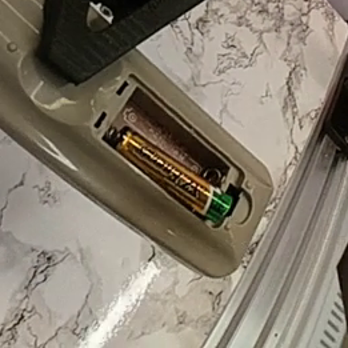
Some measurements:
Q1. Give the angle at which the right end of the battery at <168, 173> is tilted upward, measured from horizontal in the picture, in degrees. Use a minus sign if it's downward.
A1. -36

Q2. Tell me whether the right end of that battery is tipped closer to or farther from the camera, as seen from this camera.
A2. farther from the camera

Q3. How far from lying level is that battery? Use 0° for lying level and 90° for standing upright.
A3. 4 degrees

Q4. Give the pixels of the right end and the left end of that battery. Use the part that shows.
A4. <227, 215> and <110, 130>

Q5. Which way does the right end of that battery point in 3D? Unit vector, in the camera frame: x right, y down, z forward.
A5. [0.74, 0.55, 0.39]

